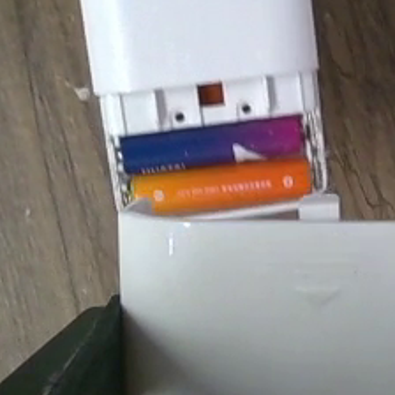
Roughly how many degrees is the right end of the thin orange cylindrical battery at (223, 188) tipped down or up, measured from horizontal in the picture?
Up by 6°.
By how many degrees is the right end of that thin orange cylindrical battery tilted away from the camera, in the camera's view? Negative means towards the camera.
-1
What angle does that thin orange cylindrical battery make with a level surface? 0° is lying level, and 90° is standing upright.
4°.
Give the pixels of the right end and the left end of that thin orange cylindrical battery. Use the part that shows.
(311, 178) and (132, 198)
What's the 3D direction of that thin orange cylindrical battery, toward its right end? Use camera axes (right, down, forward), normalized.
x=0.99, y=-0.10, z=-0.05
